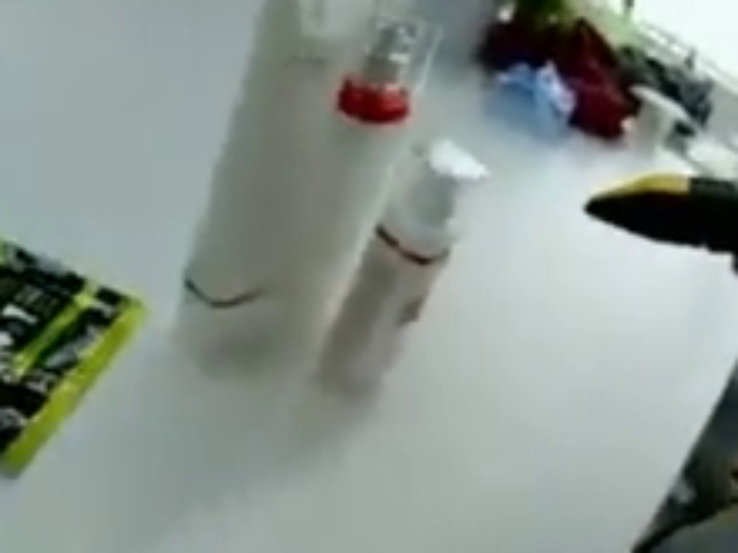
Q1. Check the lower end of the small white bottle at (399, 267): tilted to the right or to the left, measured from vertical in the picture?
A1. left

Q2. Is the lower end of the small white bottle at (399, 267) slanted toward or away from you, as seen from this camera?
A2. away

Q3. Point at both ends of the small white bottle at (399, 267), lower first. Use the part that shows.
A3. (339, 388) and (456, 146)

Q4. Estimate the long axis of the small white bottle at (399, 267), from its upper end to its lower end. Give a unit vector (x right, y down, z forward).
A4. (-0.38, 0.81, 0.45)

